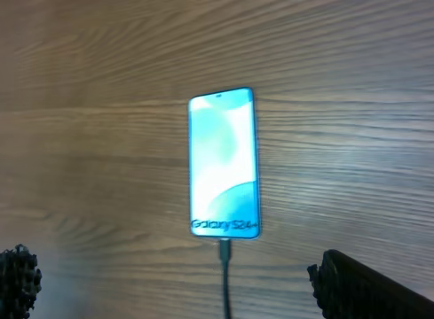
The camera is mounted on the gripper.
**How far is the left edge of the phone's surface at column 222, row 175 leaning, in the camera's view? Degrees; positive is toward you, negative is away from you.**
-20

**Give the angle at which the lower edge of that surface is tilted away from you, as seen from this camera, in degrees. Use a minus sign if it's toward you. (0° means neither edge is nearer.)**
-5

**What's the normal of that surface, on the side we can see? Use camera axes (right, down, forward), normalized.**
(-0.36, -0.13, -0.92)

